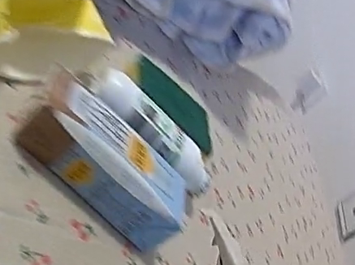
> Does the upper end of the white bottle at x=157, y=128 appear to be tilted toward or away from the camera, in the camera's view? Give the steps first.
Ends: upper x=101, y=75; lower x=209, y=184
Axis, lower to upper (right, down, forward): (-0.68, -0.63, -0.37)
Result: Toward the camera
